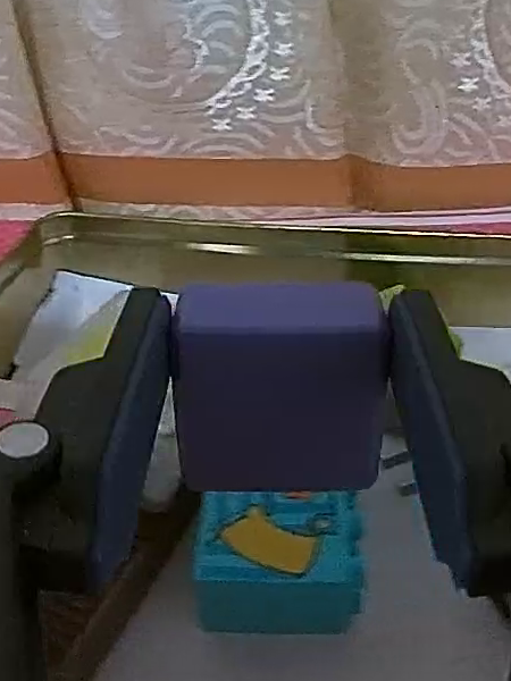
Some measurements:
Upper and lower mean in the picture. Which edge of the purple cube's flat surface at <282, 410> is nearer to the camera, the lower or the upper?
the upper edge
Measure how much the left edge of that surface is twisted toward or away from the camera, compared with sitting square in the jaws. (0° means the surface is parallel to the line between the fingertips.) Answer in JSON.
{"direction": "none", "degrees": 0}
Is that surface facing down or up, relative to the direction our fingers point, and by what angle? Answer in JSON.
{"direction": "none", "degrees": 0}
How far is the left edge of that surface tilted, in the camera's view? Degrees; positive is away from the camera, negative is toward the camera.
0
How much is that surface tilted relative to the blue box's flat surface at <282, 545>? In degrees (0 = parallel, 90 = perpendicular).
81°
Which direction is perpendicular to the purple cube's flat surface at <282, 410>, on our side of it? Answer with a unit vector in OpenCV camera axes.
x=-0.03, y=0.54, z=-0.84
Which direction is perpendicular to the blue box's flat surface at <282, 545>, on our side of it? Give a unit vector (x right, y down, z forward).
x=-0.04, y=-0.74, z=-0.67
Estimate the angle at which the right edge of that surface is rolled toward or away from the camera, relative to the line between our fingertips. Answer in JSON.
{"direction": "toward", "degrees": 2}
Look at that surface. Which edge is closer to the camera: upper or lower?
the lower edge
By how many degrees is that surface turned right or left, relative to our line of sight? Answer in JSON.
{"direction": "left", "degrees": 1}
